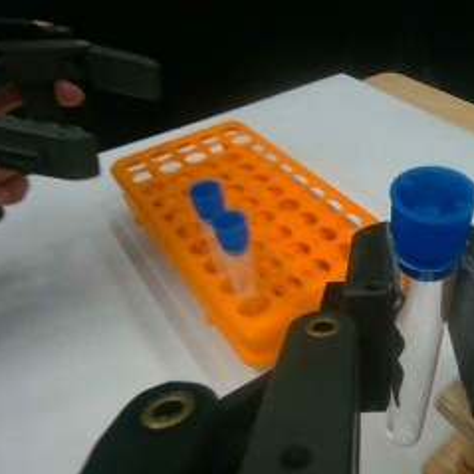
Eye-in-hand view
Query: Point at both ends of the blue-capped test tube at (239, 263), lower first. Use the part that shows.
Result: (253, 315) and (226, 210)
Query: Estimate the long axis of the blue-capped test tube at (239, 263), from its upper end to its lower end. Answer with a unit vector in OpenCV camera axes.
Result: x=0.16, y=0.69, z=0.71
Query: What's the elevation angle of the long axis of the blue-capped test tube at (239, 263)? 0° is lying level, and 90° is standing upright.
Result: 84°
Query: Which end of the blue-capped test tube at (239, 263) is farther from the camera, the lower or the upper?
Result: lower
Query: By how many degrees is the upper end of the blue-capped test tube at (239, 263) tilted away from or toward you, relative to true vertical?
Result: toward by 6°
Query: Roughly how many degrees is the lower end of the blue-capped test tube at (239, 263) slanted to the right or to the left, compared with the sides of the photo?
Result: right by 15°
